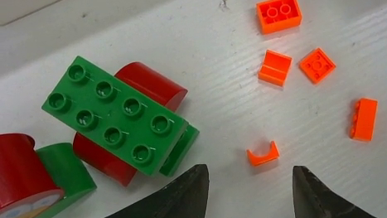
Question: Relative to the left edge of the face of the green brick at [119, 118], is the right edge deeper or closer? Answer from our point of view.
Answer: Closer

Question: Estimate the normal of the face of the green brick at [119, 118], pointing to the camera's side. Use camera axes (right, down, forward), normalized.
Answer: x=-0.18, y=-0.24, z=-0.96

